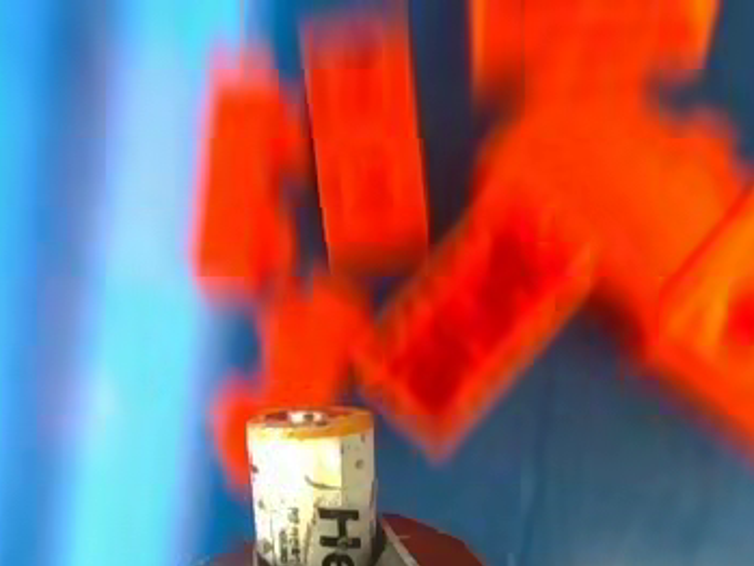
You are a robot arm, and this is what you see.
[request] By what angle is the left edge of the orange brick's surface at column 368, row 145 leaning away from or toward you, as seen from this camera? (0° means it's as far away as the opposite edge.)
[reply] toward by 5°
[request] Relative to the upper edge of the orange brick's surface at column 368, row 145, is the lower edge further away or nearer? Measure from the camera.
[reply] nearer
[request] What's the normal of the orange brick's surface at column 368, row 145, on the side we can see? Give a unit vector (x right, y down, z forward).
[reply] x=0.09, y=-0.21, z=-0.97
